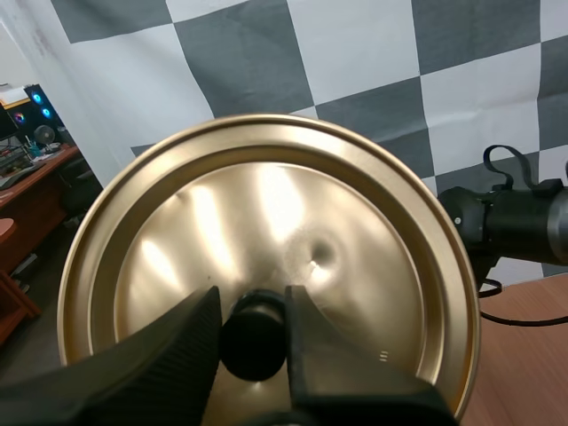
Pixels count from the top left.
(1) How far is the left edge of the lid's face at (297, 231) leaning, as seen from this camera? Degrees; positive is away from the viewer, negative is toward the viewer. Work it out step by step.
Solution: Normal (right, down, forward): (-0.06, -0.04, -1.00)
Result: 1
